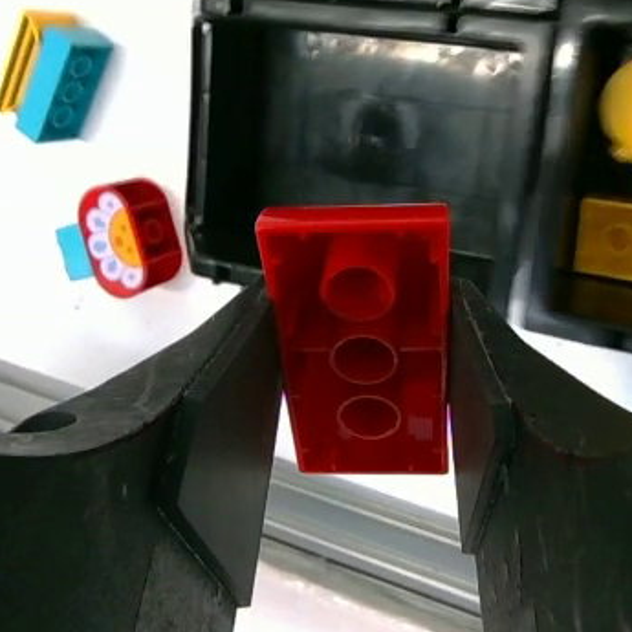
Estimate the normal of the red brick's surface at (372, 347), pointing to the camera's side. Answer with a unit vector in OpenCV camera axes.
[-0.10, 0.55, -0.83]
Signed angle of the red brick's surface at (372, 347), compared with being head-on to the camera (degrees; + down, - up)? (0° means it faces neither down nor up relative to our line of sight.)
36
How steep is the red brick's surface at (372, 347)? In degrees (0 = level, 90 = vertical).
25°
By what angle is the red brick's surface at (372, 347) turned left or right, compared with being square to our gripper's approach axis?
0°
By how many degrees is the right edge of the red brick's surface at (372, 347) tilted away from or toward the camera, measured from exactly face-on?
Toward the camera by 3°
